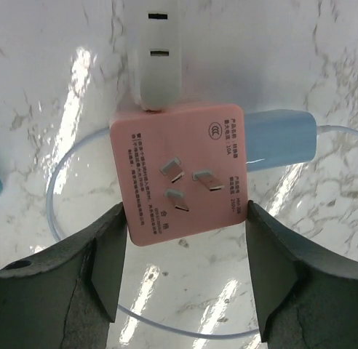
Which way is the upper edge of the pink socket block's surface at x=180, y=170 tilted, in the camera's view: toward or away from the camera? toward the camera
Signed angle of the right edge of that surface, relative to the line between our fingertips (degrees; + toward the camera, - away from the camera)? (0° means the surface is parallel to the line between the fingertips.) -13
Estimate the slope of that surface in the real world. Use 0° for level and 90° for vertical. 8°
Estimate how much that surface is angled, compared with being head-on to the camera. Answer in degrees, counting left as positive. -12
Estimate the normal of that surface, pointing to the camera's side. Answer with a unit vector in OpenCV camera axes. [0.19, 0.29, -0.94]
